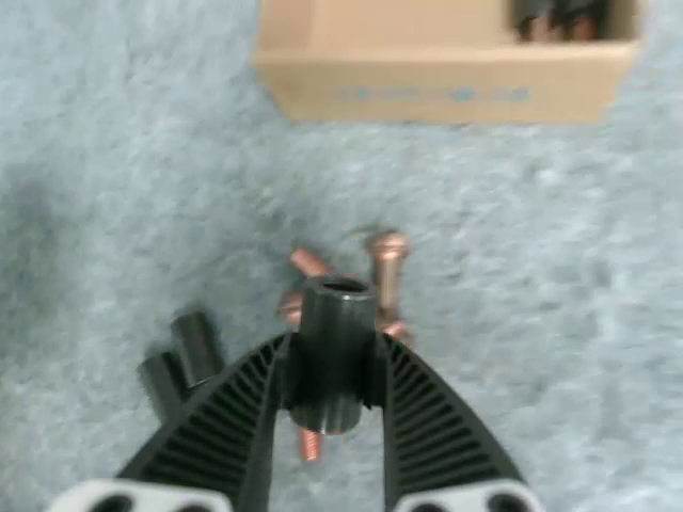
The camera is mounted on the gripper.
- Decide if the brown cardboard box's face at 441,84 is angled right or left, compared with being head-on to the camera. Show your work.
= Normal (right, down, forward): x=-0.15, y=0.97, z=-0.19
Result: left
